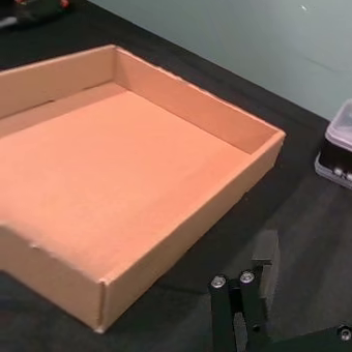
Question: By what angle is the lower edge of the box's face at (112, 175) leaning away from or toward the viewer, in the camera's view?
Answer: 49° toward

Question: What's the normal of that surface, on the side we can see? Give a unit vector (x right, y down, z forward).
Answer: x=0.13, y=-0.75, z=-0.65

